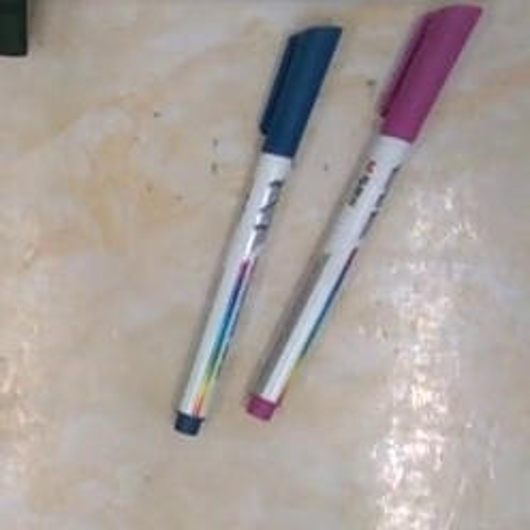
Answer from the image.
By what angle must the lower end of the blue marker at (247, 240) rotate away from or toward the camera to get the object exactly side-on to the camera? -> turn it toward the camera by 1°
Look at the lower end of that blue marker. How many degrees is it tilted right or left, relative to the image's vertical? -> left by 18°
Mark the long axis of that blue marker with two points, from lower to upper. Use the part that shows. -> (182, 433) and (319, 24)
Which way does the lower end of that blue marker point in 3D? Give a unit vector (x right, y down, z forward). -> x=-0.28, y=0.96, z=0.03
